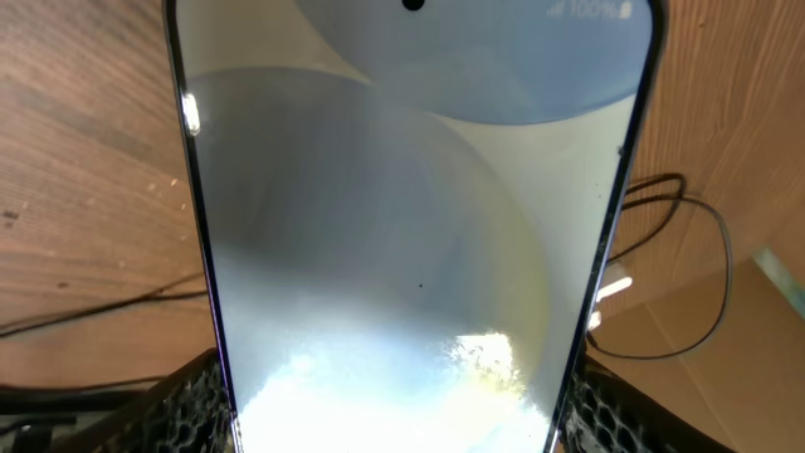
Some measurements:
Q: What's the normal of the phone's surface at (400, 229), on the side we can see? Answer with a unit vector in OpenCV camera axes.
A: (0.02, 0.39, -0.92)
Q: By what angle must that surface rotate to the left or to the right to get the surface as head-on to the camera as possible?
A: Turn it to the left by 1 degree
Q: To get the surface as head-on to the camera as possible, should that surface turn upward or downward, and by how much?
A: Turn it upward by 24 degrees
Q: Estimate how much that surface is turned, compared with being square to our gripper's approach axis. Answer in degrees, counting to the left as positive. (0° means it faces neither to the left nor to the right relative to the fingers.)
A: -1
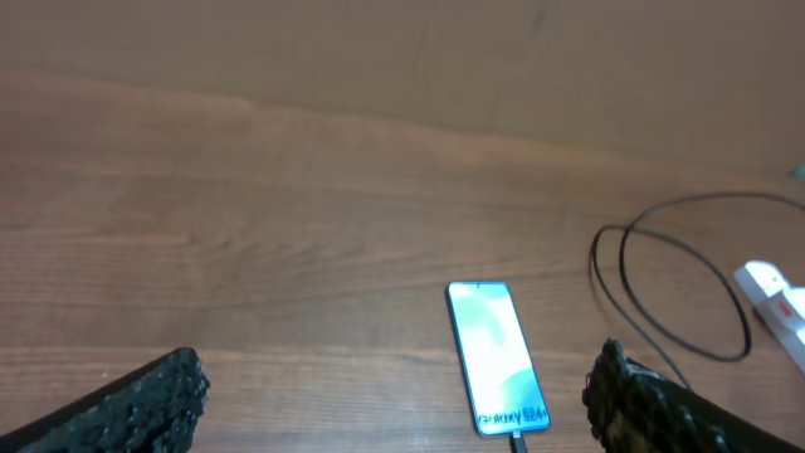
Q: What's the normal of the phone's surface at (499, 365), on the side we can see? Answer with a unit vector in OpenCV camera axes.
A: (0.21, -0.62, -0.76)
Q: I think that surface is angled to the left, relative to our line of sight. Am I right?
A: No
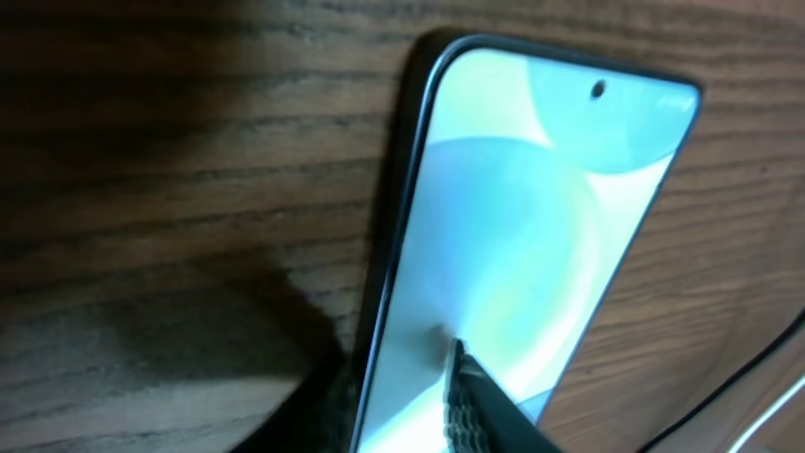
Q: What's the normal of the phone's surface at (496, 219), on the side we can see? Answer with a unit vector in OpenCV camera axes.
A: (0.40, 0.48, -0.78)
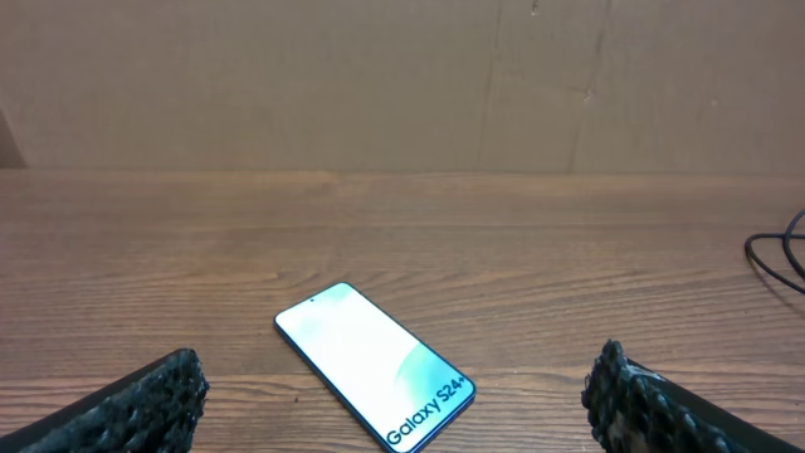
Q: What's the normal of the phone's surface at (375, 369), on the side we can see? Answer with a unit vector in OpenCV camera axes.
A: (0.01, -0.85, -0.53)
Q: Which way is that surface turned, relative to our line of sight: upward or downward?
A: Upward
